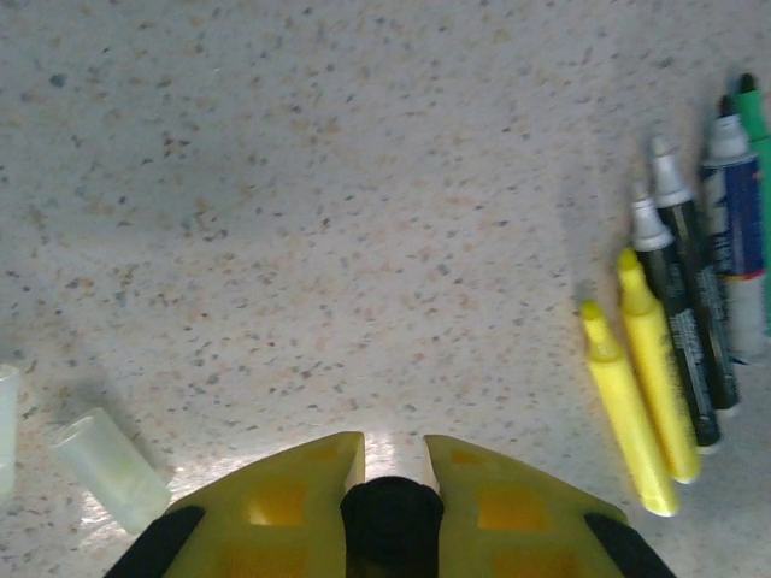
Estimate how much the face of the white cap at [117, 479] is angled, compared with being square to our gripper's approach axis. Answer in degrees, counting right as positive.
21
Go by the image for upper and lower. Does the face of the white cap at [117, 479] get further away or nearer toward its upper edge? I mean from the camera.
Nearer
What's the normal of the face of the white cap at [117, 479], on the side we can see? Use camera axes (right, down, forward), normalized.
(0.34, 0.34, -0.88)
